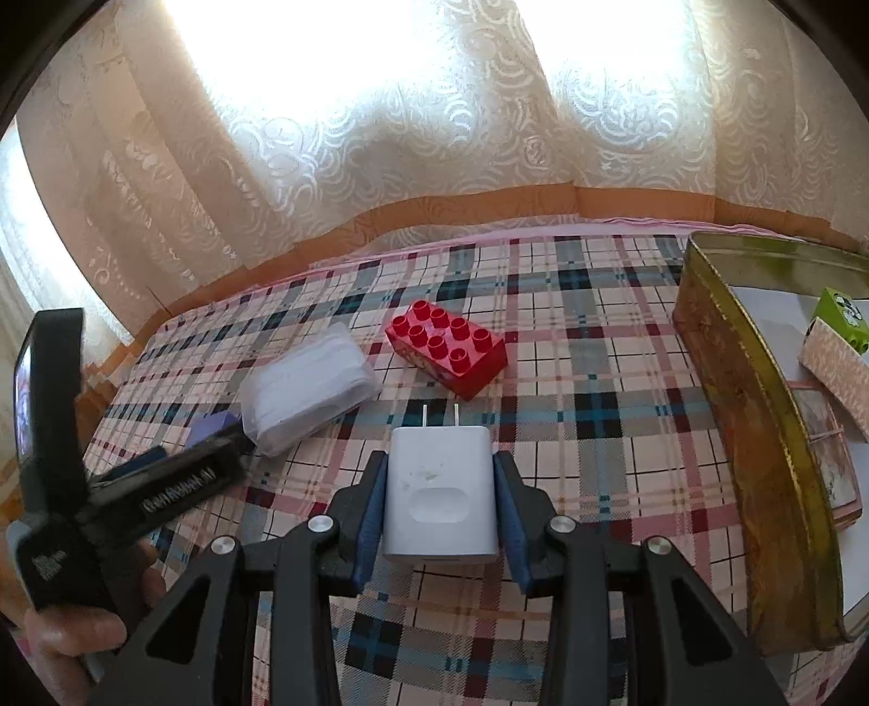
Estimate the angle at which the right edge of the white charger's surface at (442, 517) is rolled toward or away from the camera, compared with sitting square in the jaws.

Toward by 3°

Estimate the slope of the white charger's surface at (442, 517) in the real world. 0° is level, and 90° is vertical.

16°

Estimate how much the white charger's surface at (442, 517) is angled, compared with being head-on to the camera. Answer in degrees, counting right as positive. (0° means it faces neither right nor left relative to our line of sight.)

-2

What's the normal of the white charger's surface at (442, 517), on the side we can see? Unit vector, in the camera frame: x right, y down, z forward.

[-0.06, -0.56, -0.82]

